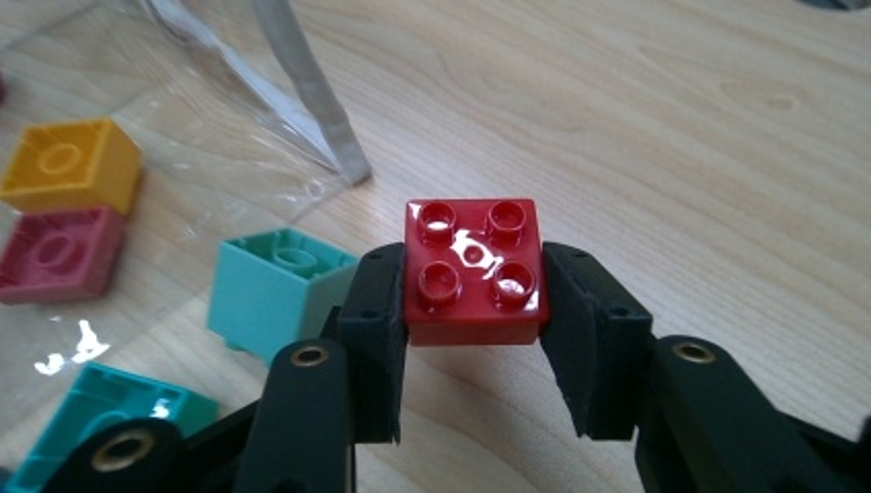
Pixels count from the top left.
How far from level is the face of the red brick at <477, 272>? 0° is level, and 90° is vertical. 1°
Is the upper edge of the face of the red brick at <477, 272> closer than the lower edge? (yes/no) no
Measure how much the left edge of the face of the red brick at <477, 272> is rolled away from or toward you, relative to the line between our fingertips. 3° away
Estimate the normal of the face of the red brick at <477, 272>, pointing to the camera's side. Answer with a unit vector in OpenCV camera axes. x=-0.05, y=-0.49, z=-0.87
